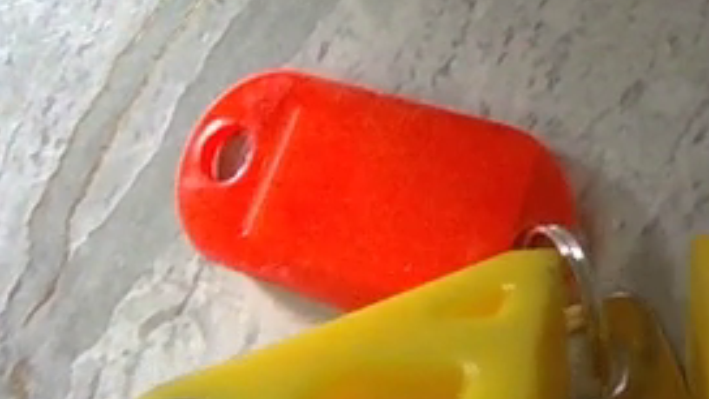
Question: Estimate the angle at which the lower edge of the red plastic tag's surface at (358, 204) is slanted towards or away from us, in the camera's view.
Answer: 6 deg towards.

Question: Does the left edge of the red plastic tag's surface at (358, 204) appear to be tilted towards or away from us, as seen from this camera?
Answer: Away.

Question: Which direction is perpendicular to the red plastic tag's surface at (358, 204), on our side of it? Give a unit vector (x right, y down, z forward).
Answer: x=-0.53, y=-0.10, z=-0.84

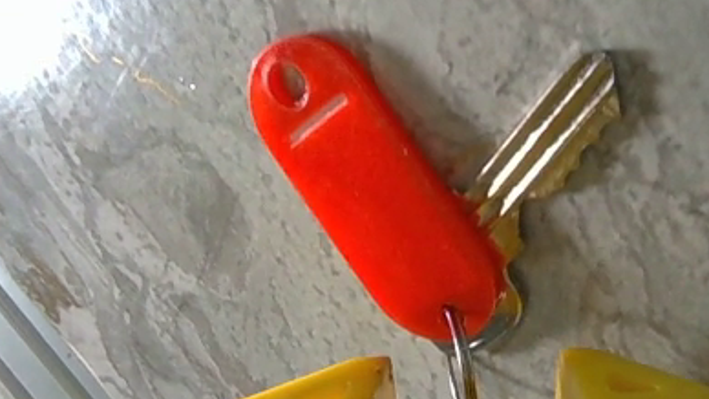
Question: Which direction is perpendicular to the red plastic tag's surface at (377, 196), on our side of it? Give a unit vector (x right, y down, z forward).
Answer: x=-0.53, y=0.40, z=-0.75

